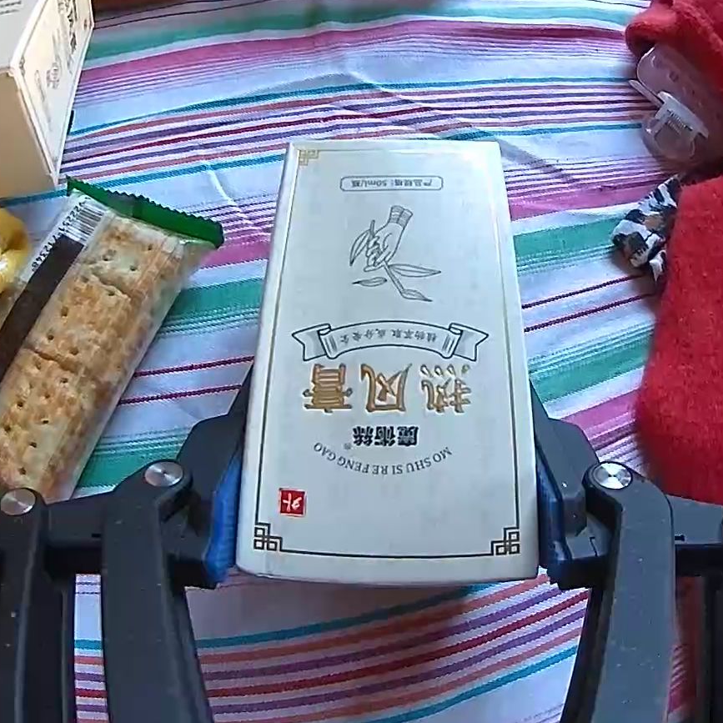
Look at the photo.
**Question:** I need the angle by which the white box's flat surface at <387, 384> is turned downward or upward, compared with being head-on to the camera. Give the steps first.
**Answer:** Normal (right, down, forward): x=-0.05, y=-0.31, z=-0.95
Result: Up by 16 degrees

